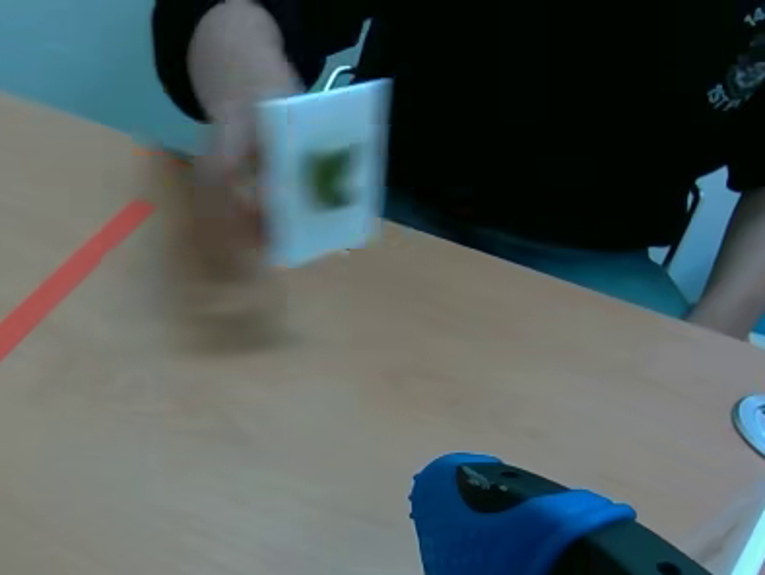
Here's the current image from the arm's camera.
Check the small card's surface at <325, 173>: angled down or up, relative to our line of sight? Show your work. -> Normal (right, down, forward): (0.64, 0.32, -0.70)
Result: Down
